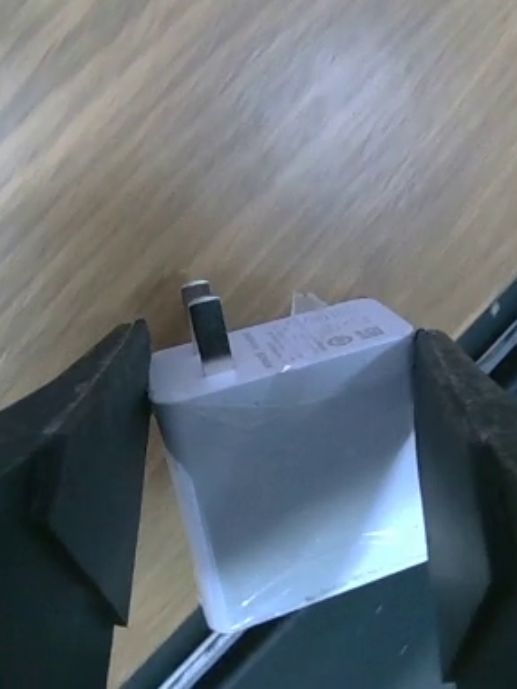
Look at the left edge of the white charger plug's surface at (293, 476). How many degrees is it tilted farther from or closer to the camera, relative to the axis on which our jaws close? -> 17 deg closer to the camera
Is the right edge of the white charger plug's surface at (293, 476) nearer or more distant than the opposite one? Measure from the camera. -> more distant
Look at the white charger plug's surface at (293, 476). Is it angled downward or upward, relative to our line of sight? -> downward
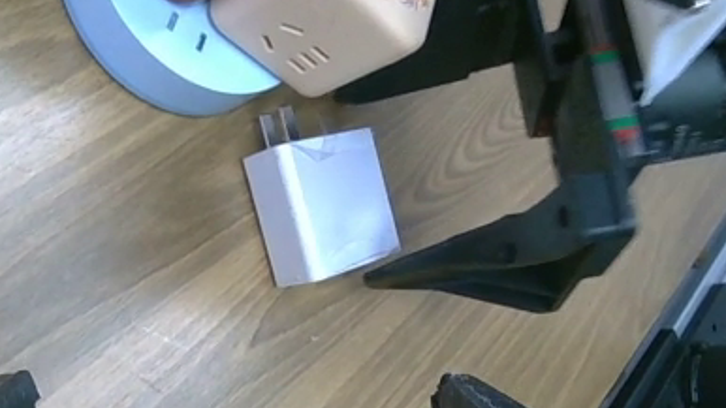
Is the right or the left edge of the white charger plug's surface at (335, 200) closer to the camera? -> the left edge
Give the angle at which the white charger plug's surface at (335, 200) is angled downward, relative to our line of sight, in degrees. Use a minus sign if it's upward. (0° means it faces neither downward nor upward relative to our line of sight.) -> -14
